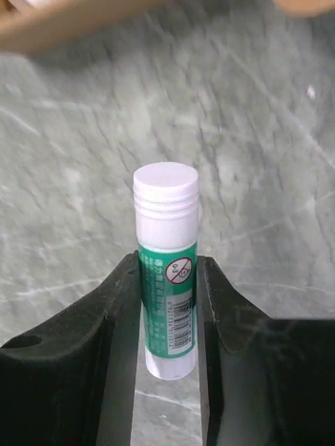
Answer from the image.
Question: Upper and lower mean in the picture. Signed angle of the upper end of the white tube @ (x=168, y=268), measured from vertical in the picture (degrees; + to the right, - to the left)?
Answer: -2

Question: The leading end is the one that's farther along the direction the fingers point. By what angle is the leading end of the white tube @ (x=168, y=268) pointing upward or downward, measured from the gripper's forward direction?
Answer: up by 70 degrees

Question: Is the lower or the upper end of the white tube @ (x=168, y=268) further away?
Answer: lower

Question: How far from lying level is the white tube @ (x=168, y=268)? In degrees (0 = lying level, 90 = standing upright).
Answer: 14 degrees

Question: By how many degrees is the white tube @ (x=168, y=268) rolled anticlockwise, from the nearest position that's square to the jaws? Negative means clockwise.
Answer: 0

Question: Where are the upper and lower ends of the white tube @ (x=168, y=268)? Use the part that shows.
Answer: (x=164, y=162) and (x=172, y=379)

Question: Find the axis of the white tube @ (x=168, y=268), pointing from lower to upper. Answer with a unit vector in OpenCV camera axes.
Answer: (-0.03, -0.86, -0.51)

